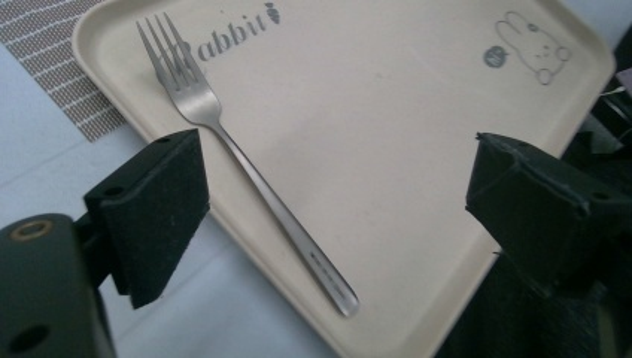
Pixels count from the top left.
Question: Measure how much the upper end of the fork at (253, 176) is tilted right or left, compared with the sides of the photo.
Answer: Left by 37°.

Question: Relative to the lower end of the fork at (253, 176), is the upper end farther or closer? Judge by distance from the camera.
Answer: Farther.

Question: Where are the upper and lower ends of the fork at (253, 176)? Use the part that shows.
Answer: (138, 21) and (356, 312)

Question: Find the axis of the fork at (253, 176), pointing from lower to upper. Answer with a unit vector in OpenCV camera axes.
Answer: x=-0.61, y=-0.78, z=0.14

